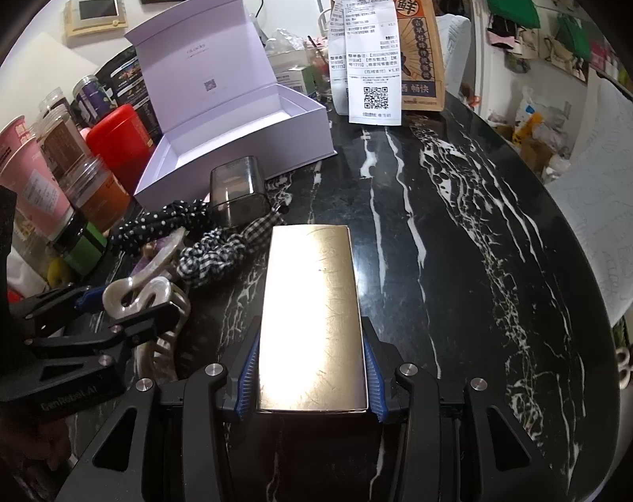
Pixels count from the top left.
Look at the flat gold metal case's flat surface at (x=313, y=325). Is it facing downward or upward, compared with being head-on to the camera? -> Up
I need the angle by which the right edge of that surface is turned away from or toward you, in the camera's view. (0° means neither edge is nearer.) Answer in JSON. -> {"direction": "none", "degrees": 0}
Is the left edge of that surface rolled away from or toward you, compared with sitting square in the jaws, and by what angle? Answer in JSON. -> {"direction": "none", "degrees": 0}
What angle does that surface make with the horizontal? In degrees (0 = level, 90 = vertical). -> 11 deg
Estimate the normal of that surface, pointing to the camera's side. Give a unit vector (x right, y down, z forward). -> [0.01, -0.64, -0.77]
